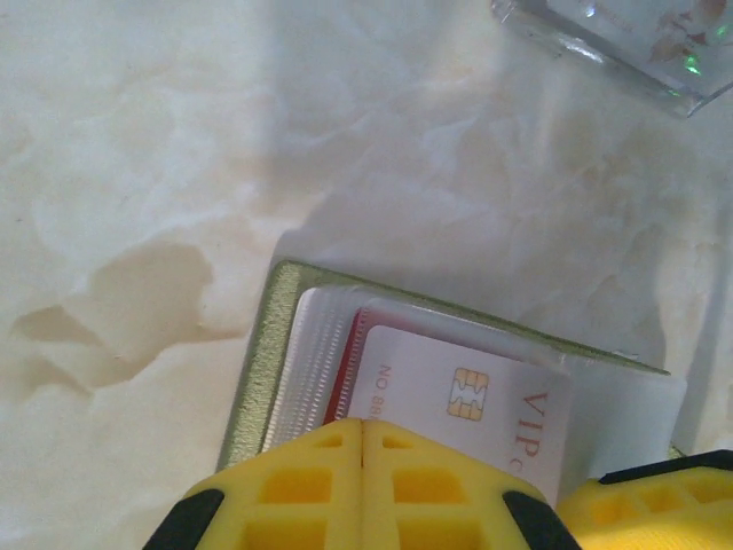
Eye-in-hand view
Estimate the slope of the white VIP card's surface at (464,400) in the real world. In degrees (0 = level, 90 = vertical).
15°
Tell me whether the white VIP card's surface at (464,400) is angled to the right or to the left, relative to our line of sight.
To the right
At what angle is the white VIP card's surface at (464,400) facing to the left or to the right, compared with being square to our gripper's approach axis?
13° to the right
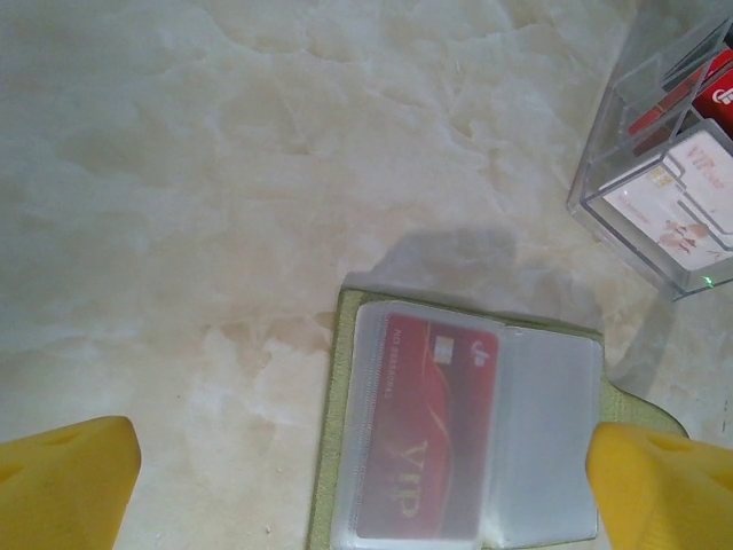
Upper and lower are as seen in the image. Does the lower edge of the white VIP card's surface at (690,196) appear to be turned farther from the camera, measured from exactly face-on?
Yes
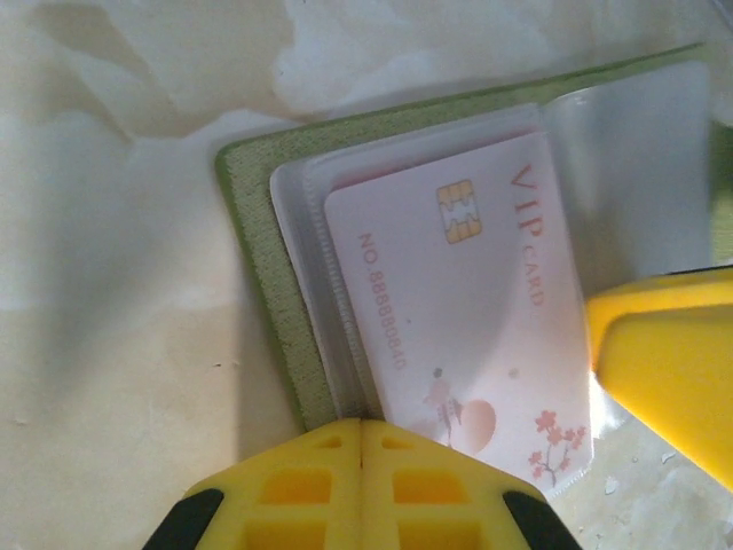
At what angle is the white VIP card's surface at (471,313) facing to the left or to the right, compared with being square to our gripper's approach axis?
27° to the right
